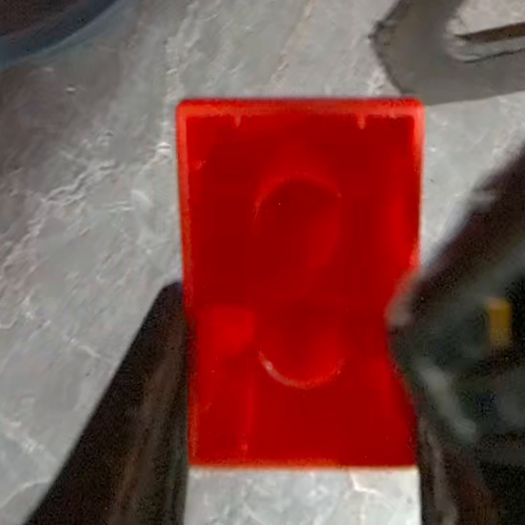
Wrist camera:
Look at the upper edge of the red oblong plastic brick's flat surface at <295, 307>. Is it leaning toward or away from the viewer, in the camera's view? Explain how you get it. Normal (right, down, forward): x=-0.07, y=0.47, z=-0.88
Result: Toward.
